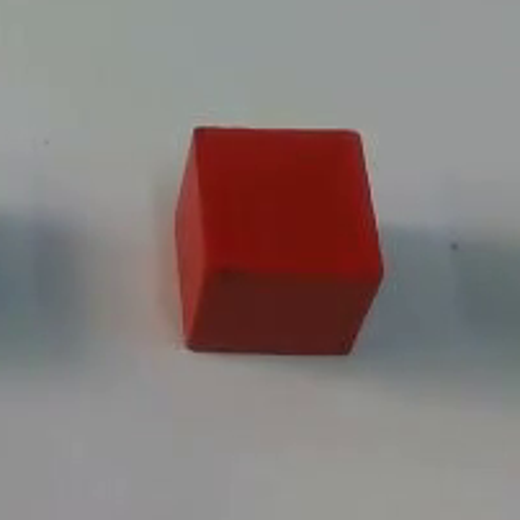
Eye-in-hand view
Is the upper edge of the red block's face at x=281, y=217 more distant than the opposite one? yes
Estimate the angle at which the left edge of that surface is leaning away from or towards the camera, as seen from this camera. 12 degrees towards
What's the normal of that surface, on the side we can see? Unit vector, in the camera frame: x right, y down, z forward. [0.16, -0.51, -0.84]
